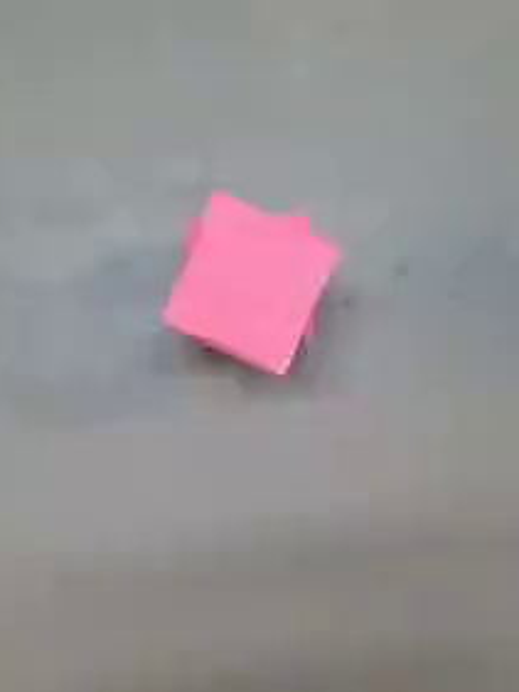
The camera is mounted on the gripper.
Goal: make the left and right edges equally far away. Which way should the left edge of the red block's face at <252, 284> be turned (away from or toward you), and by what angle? 0°
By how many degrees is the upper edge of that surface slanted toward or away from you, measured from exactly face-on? away by 5°
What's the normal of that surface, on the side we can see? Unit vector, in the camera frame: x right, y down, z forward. x=0.00, y=-0.03, z=-1.00
